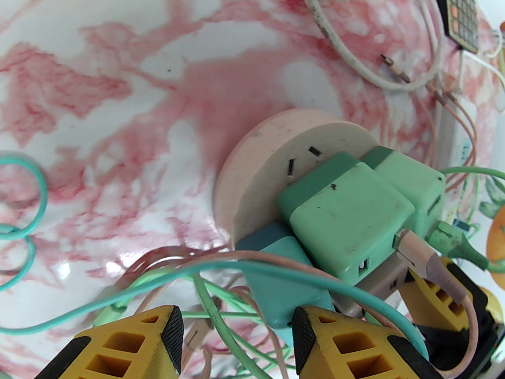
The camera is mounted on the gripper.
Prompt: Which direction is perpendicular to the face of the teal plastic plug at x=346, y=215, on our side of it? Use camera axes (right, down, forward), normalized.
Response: x=-0.27, y=-0.59, z=-0.76

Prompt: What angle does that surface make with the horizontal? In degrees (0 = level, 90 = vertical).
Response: 73 deg

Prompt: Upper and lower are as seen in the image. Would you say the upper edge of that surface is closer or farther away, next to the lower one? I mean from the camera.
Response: farther away

